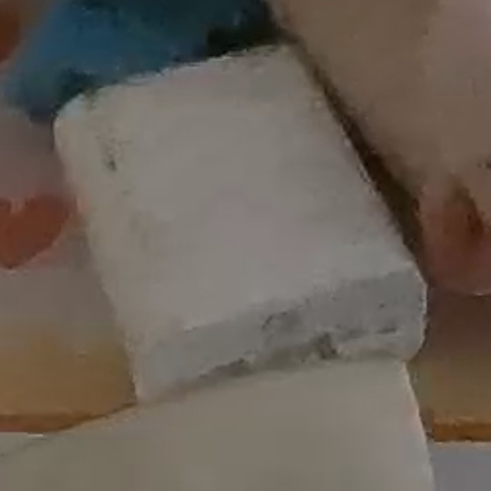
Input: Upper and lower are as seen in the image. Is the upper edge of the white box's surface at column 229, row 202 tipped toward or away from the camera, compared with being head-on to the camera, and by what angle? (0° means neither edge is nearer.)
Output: 36 degrees away
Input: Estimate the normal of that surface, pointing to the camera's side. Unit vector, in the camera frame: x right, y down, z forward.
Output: (-0.06, -0.56, -0.83)
